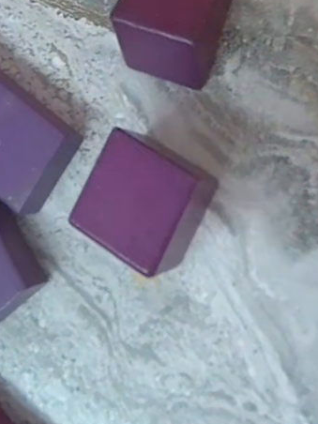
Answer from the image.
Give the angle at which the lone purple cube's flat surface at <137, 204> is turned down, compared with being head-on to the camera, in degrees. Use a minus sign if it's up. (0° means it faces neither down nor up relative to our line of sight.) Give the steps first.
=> Normal (right, down, forward): x=-0.28, y=0.00, z=-0.96
Result: -1
